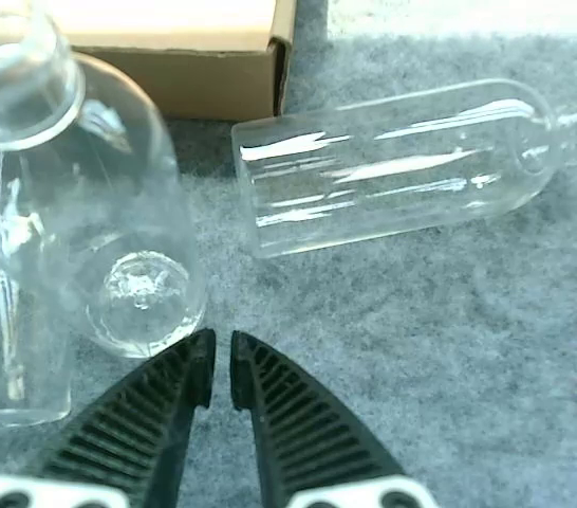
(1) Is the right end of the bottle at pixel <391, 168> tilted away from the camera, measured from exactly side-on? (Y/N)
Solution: Y
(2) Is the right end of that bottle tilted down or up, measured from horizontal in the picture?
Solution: Up.
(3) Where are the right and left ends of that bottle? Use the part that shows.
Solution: <575, 124> and <242, 204>
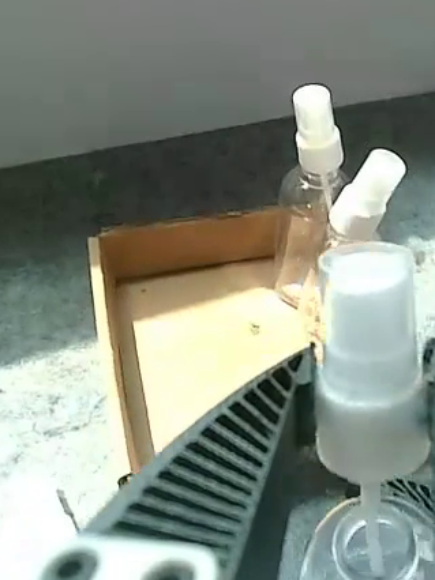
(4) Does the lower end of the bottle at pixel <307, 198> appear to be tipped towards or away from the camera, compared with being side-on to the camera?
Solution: Away.
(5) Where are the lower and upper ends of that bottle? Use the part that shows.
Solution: <287, 304> and <329, 86>
